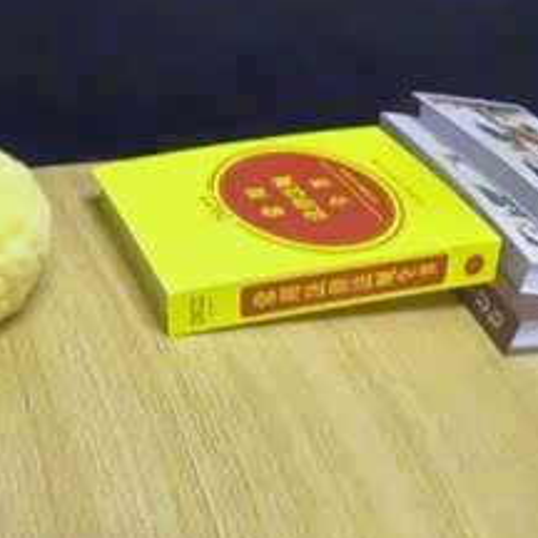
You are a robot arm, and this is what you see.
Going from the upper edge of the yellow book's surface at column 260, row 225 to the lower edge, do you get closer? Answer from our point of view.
yes
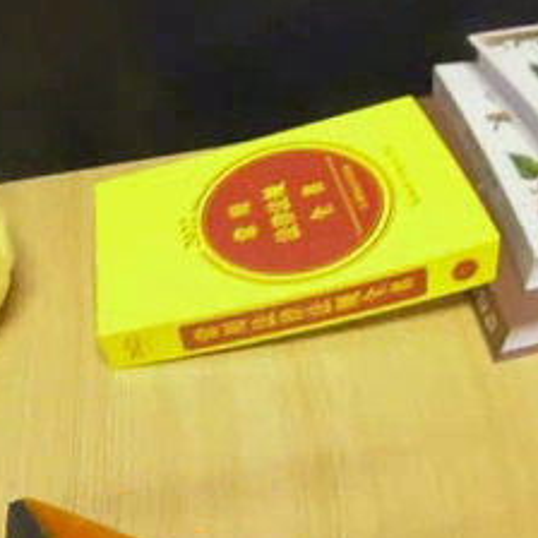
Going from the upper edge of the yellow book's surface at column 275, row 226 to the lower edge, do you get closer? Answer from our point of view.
yes
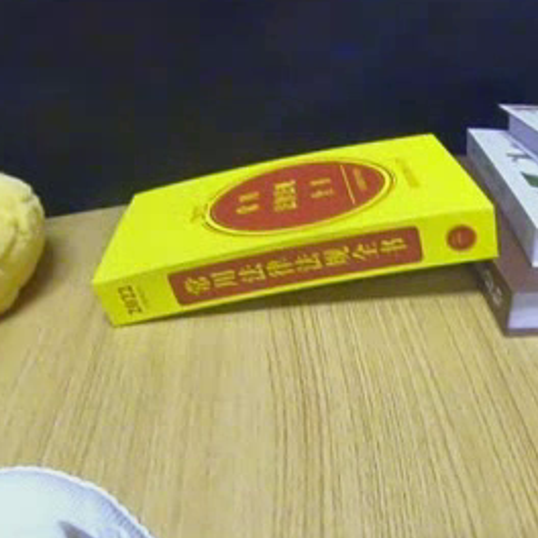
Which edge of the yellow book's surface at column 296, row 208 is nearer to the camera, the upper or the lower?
lower
